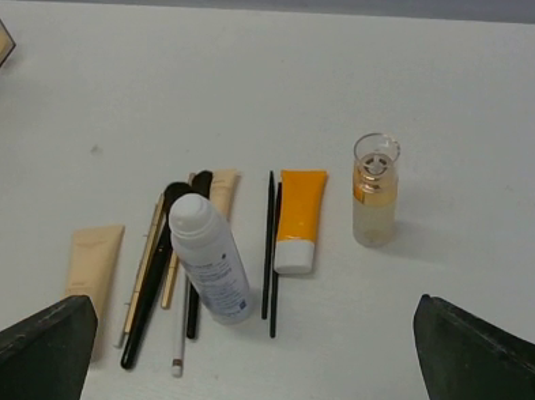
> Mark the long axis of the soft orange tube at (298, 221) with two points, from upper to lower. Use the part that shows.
(304, 167) and (292, 274)
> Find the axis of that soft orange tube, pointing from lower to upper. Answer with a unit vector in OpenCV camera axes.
x=0.12, y=-0.77, z=0.63
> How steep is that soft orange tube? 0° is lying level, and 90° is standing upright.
5 degrees.
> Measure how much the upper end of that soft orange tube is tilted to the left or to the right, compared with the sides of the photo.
6 degrees right.
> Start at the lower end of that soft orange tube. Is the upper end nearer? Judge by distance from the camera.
No.
